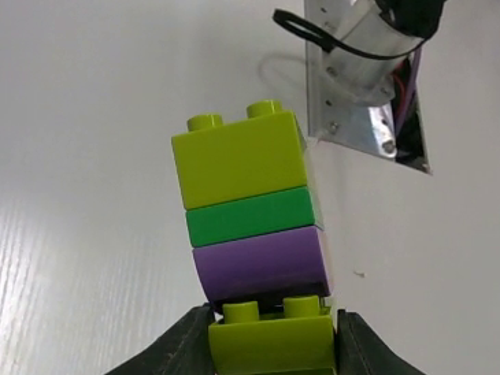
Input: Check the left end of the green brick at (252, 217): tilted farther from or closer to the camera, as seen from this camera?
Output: Farther from the camera.
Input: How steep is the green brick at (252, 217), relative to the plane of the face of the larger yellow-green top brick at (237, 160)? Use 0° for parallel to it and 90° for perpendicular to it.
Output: 0 deg.
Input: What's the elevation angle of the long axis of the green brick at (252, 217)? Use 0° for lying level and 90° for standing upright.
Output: 36 deg.
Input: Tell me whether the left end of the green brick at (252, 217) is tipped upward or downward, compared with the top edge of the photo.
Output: Downward.
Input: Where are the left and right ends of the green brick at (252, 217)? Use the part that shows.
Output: (188, 229) and (315, 205)
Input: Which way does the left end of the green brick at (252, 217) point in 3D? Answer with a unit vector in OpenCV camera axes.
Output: (-0.97, 0.20, 0.16)
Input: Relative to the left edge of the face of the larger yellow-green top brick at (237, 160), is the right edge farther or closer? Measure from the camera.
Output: Closer.
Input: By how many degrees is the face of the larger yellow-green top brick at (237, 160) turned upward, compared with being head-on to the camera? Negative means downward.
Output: 9
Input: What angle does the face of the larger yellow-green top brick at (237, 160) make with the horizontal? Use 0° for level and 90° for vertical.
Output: 41 deg.
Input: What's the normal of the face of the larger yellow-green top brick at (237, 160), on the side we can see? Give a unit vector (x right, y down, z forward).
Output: (-0.17, -0.10, -0.98)
